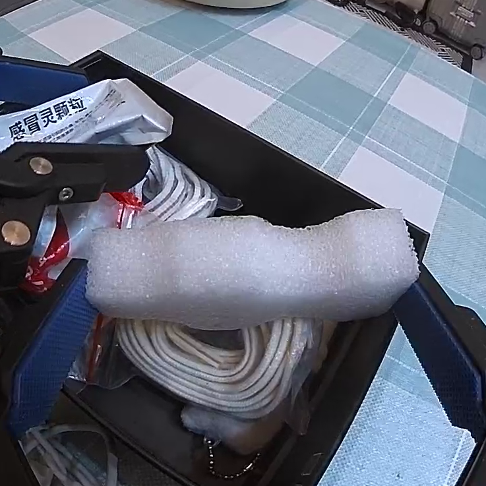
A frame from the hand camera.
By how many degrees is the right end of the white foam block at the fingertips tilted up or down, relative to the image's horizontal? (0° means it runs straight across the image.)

Up by 1 degree.

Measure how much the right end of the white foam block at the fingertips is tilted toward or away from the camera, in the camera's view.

Toward by 1 degree.

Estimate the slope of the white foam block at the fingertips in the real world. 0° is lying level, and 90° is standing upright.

11 degrees.

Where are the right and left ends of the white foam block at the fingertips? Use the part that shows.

(418, 264) and (87, 271)

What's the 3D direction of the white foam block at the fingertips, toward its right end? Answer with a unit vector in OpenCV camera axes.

x=1.00, y=-0.02, z=-0.03

